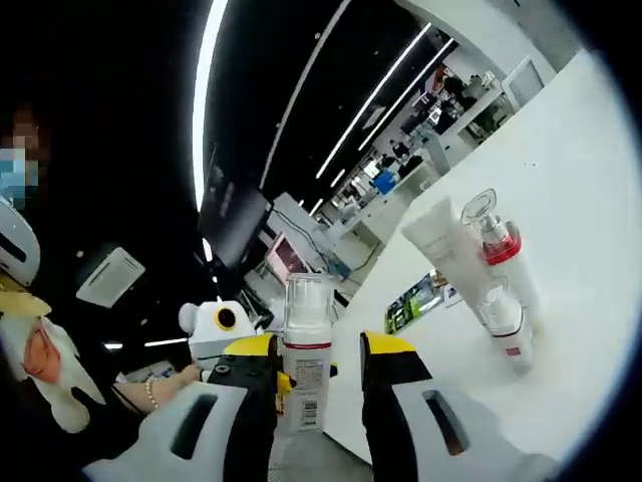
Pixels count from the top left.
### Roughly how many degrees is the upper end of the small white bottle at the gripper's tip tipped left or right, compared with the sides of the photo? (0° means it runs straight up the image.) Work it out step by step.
Ends: upper (307, 273); lower (310, 433)
Result: 1° left

